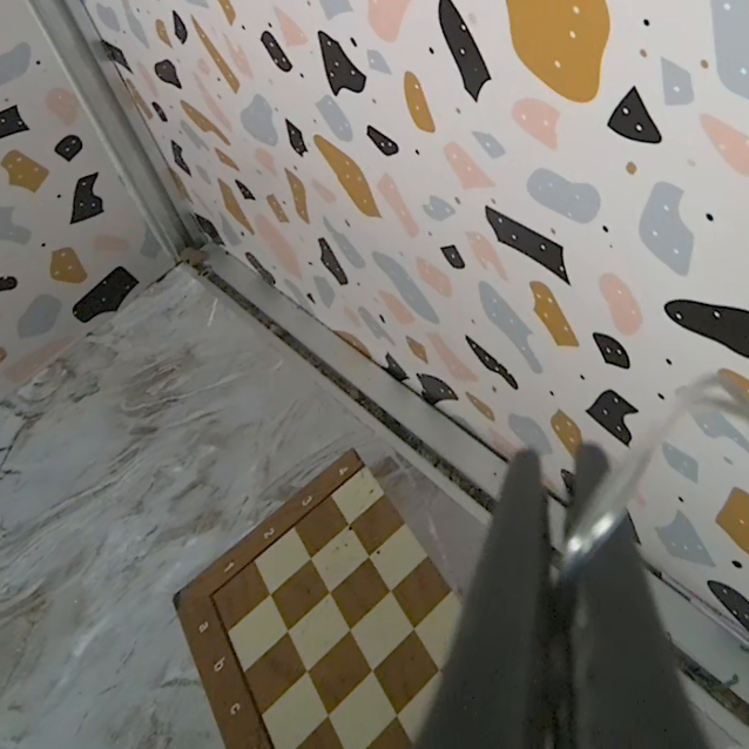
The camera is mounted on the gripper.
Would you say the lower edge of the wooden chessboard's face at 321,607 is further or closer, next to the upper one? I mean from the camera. Closer.
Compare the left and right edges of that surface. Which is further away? The left edge.
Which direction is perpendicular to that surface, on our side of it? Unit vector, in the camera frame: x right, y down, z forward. (-0.34, -0.63, -0.70)
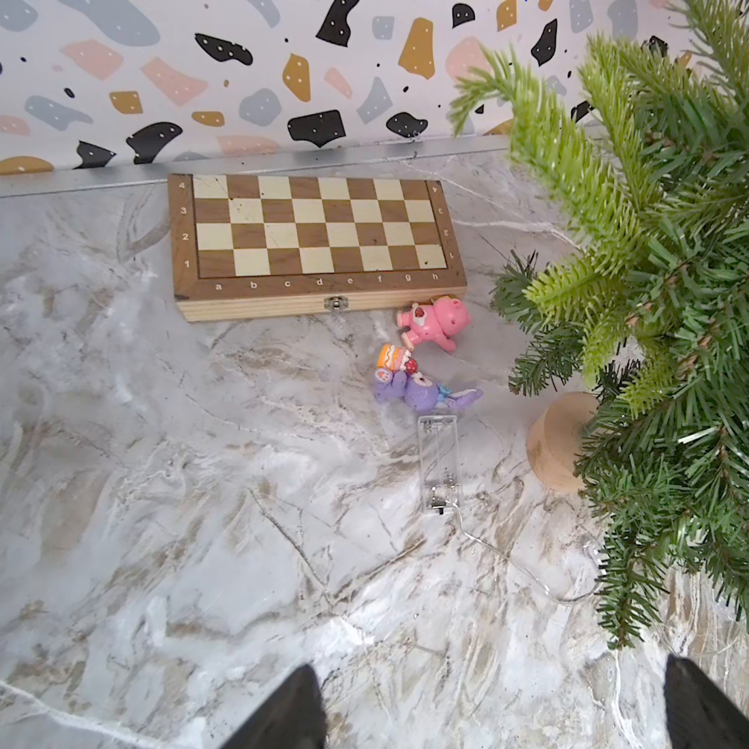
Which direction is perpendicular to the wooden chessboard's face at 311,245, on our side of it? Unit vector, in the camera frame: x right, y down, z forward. (0.04, -0.42, -0.90)
